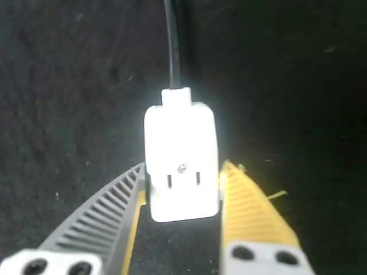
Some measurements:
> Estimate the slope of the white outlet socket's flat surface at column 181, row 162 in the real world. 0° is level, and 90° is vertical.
8°
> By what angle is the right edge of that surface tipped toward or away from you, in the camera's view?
5° away
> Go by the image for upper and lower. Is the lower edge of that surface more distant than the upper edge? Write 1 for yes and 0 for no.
1
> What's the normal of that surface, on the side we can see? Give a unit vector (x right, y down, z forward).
(0.09, 0.21, -0.97)
